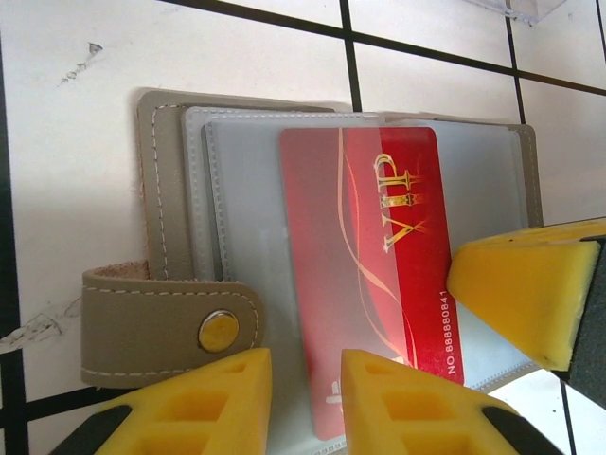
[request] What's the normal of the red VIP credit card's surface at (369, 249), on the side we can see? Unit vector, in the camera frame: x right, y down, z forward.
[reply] [0.42, -0.05, -0.91]
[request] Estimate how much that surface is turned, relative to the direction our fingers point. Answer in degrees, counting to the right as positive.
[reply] 28
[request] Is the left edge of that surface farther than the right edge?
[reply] No.
